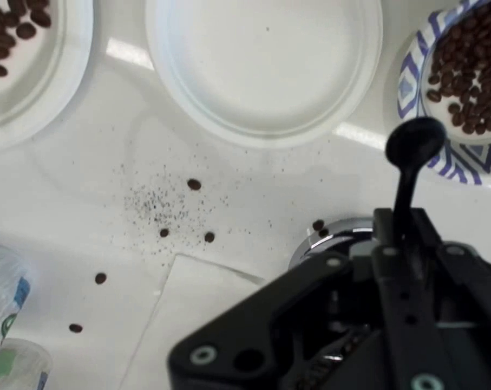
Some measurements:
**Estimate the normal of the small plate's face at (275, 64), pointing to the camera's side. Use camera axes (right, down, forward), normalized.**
[-0.06, 0.46, -0.88]

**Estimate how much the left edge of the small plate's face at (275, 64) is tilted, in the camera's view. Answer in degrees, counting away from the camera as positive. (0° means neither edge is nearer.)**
0

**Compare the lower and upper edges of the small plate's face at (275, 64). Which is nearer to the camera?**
the upper edge

